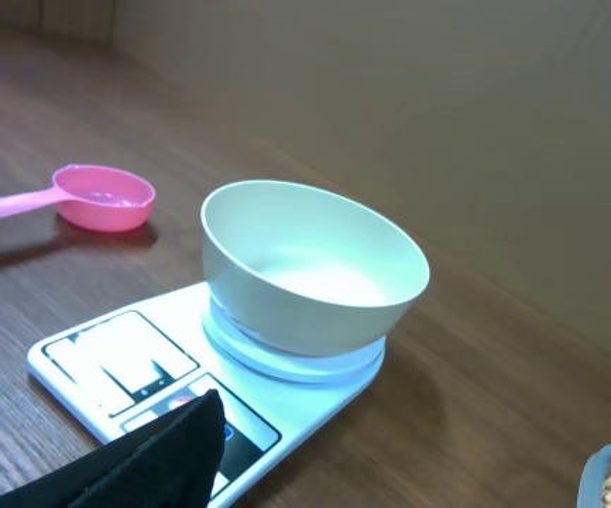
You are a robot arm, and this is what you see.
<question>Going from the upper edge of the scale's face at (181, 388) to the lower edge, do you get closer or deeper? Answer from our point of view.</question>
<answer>Closer</answer>
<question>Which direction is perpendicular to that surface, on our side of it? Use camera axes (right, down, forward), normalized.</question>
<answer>x=0.21, y=-0.80, z=-0.57</answer>
